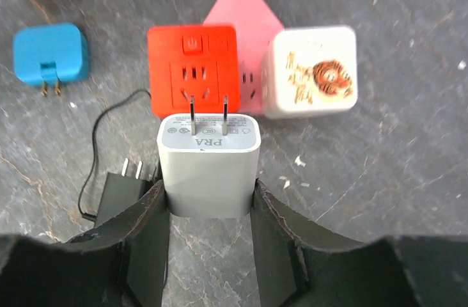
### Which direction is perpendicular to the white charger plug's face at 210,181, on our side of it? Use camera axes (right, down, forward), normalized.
x=0.07, y=0.66, z=-0.75

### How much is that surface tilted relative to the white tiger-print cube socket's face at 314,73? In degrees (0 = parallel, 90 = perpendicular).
40 degrees

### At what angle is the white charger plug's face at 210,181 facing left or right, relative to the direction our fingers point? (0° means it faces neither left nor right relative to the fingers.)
1 degree right

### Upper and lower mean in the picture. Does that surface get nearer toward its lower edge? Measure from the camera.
No

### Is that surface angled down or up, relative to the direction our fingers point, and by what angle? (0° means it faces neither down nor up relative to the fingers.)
9 degrees up

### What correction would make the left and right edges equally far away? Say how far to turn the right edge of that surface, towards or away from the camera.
Turn it 1 degree towards the camera

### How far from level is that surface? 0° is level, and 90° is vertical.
51 degrees

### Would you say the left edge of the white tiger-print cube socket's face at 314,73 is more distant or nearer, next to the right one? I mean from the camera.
Nearer

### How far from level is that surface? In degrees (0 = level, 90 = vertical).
11 degrees

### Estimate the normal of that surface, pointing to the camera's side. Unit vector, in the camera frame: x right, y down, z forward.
x=0.12, y=0.02, z=-0.99

